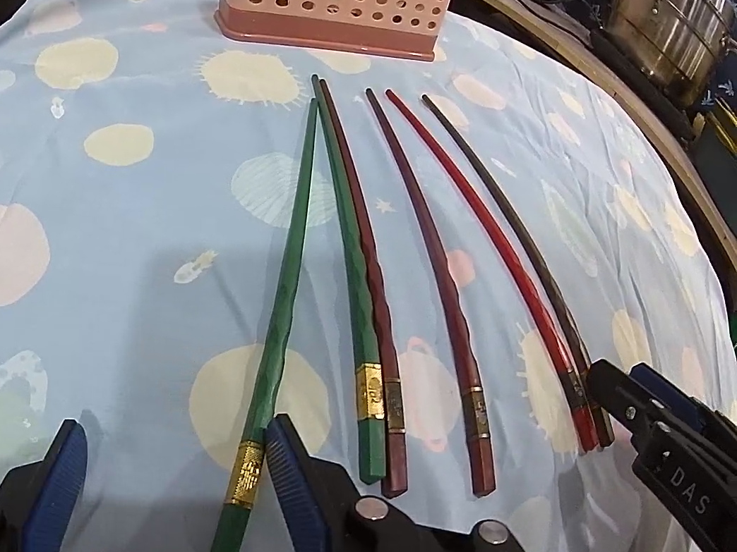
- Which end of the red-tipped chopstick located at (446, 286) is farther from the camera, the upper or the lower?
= upper
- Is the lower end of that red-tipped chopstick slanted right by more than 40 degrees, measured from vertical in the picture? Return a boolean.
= false
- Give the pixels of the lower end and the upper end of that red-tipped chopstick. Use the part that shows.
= (484, 495) and (367, 89)
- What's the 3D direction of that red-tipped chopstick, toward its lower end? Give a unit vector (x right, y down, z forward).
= x=0.17, y=0.82, z=-0.54
